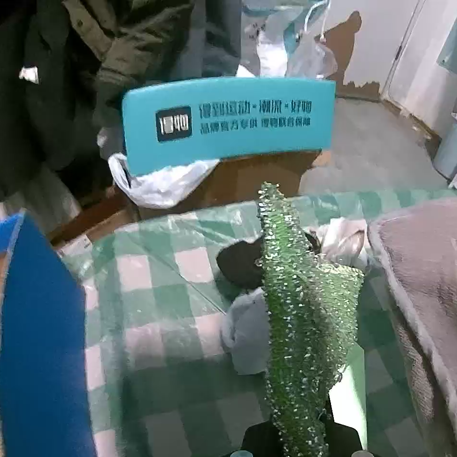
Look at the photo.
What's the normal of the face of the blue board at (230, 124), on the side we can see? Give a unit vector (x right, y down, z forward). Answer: [0.30, 0.43, -0.85]
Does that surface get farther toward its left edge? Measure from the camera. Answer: No
